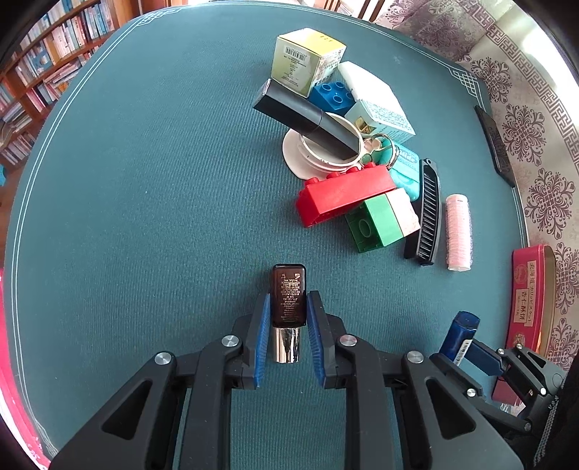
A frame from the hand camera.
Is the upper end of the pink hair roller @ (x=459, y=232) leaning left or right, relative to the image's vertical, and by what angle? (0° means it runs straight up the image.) 2 degrees left
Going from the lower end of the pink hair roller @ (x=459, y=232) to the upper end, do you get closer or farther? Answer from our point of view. farther
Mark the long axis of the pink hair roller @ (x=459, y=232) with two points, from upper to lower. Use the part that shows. (x=456, y=194) and (x=458, y=270)
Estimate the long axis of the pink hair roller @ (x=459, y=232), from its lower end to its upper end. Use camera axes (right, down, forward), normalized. [0.18, -0.96, 0.23]
